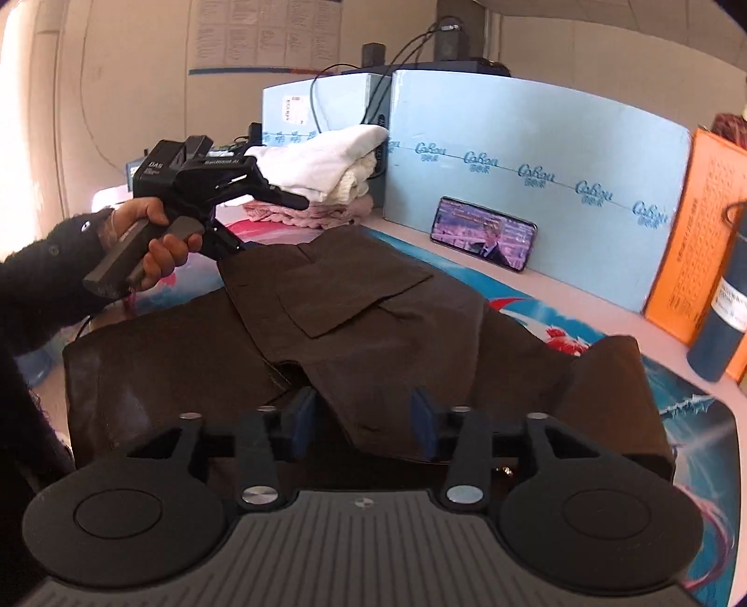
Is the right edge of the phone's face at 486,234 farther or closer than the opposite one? Closer
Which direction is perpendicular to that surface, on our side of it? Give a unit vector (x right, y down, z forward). [-0.57, 0.04, -0.82]
